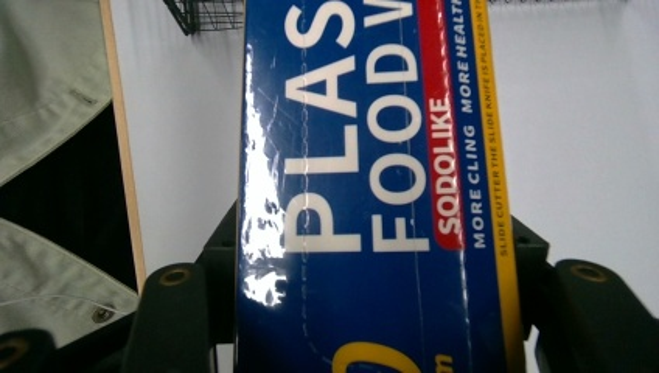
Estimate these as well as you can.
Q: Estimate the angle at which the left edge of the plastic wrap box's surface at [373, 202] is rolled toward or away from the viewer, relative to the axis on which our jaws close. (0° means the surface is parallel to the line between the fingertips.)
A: 6 degrees away from the viewer.
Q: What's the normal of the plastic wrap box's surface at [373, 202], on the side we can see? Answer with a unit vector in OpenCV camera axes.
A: (-0.10, -0.17, -0.98)
